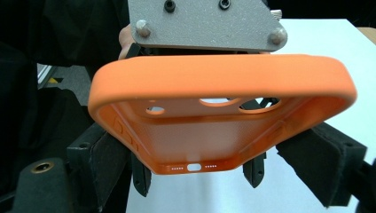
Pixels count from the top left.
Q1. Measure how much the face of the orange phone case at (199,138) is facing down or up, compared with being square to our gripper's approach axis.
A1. 44° down

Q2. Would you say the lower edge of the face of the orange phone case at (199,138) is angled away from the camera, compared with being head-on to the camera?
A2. yes

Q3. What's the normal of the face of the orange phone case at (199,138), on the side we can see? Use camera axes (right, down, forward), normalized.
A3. [0.05, 0.89, -0.46]

